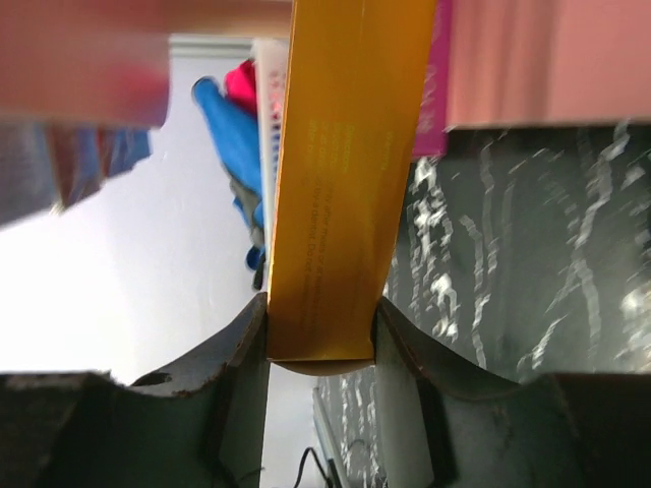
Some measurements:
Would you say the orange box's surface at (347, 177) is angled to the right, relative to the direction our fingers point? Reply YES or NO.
YES
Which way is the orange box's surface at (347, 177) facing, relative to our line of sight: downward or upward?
Downward
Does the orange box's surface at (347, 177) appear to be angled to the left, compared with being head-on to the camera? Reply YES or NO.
NO
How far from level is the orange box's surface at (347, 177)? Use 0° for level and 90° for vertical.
86 degrees
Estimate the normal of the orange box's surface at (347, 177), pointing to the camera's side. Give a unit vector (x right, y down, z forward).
[0.13, 0.34, -0.93]
